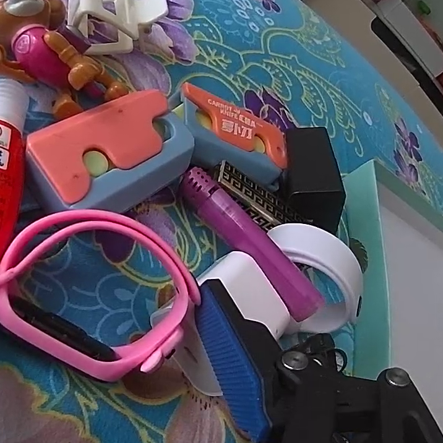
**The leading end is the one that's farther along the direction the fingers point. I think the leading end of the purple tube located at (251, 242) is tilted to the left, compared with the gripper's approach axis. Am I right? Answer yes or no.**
yes

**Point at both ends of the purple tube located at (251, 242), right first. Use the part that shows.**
(317, 310) and (182, 176)

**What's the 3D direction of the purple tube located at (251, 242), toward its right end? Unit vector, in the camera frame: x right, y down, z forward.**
[0.72, 0.68, -0.14]

